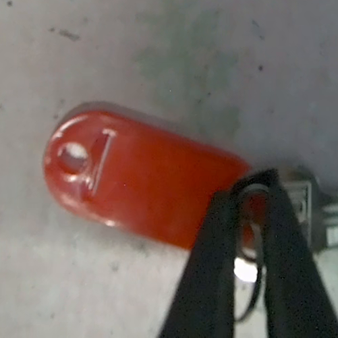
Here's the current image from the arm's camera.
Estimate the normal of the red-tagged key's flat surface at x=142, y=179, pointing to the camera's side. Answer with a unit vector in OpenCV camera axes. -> [-0.14, 0.46, -0.88]
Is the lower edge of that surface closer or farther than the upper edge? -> farther
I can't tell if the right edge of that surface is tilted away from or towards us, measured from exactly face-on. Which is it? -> towards us
